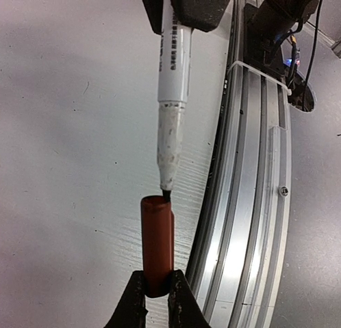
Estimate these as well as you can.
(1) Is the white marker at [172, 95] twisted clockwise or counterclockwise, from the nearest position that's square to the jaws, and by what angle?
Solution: Clockwise by 4°.
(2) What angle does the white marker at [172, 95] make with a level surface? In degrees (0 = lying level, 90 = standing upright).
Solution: 33°.
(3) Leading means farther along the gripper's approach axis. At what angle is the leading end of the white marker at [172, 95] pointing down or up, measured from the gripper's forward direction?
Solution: Up by 75°.
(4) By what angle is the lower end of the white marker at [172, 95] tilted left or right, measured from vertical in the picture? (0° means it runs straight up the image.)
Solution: Left by 4°.
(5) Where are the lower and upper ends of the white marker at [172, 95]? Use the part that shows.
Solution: [166, 190] and [177, 0]
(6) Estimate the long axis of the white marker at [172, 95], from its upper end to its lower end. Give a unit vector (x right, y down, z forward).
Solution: [-0.07, 0.98, 0.20]
